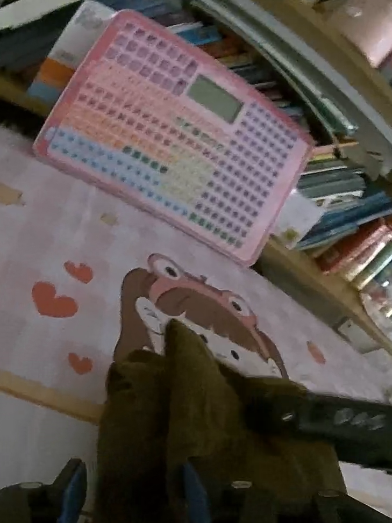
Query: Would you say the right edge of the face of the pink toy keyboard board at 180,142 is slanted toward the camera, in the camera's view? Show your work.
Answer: Normal (right, down, forward): x=0.41, y=0.19, z=-0.89
Result: Nope
